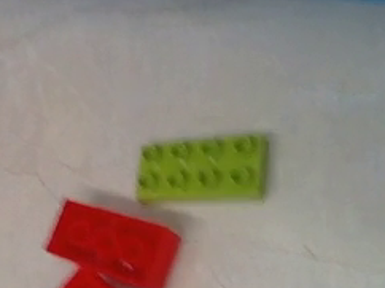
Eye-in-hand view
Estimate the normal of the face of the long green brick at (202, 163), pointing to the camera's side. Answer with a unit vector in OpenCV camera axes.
x=-0.38, y=-0.38, z=-0.84
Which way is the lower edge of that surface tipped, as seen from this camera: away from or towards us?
towards
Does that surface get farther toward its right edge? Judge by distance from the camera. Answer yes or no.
no
